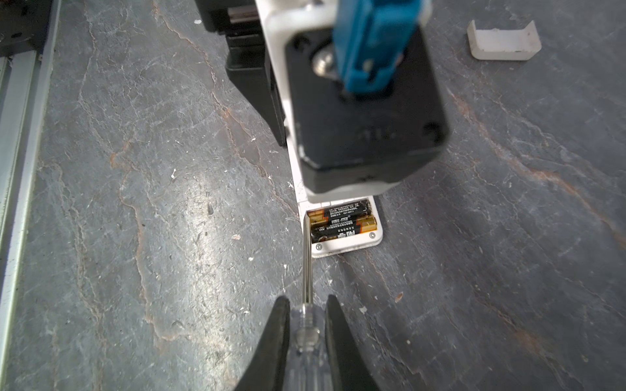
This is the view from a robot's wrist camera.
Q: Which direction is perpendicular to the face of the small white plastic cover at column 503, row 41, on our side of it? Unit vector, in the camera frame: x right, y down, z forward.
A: x=-0.02, y=-0.41, z=-0.91
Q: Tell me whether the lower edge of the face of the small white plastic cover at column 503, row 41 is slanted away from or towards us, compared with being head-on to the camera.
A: towards
